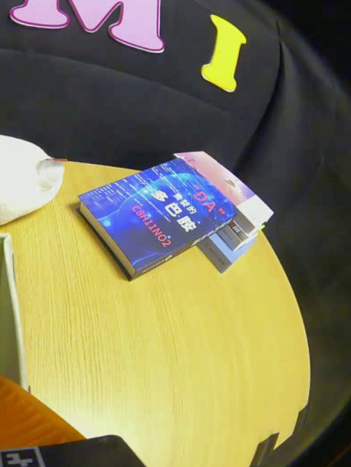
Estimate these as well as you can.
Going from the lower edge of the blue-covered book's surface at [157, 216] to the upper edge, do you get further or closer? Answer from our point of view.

further

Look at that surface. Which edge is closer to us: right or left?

left

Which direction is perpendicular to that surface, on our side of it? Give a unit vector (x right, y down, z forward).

x=0.33, y=-0.57, z=-0.75

